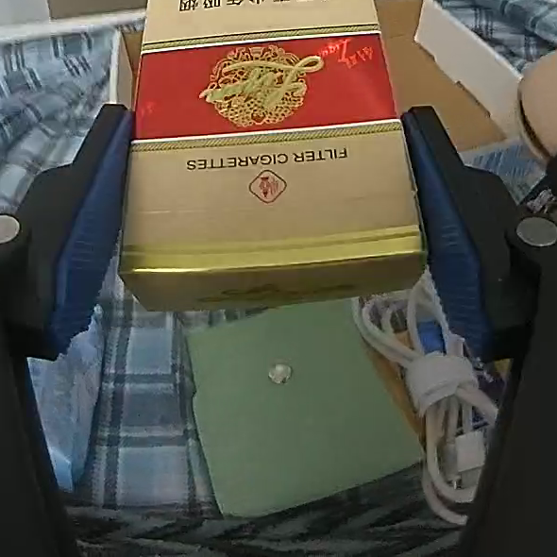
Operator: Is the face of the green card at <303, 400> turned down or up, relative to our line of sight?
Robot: up
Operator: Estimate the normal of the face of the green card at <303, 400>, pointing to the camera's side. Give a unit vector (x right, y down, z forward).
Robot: [-0.21, -0.64, -0.74]
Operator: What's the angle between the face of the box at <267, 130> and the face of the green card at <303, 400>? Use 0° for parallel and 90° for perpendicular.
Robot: 27°
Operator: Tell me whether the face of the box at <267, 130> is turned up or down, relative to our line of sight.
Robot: up
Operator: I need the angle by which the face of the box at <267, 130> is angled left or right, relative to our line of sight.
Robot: left by 4°
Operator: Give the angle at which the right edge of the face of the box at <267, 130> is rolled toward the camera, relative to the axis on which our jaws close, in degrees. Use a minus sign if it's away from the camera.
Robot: 4
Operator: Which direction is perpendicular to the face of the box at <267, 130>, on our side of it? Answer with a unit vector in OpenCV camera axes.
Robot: [-0.04, -0.27, -0.96]
